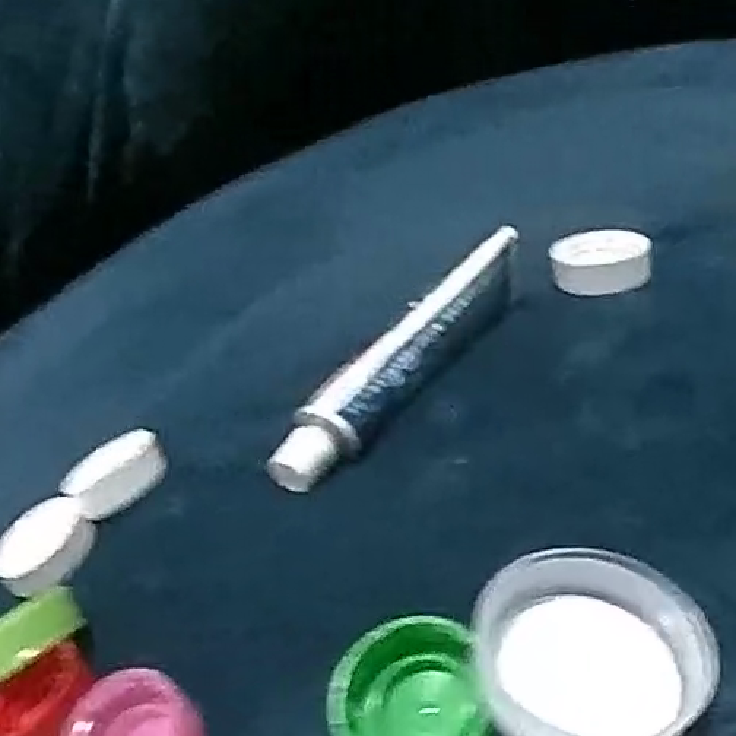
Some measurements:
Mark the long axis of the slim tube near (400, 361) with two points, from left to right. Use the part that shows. (280, 488) and (530, 243)
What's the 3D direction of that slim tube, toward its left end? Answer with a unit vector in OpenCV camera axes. (-0.59, 0.61, -0.52)
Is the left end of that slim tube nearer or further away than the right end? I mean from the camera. nearer
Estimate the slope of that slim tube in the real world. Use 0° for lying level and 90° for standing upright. 4°
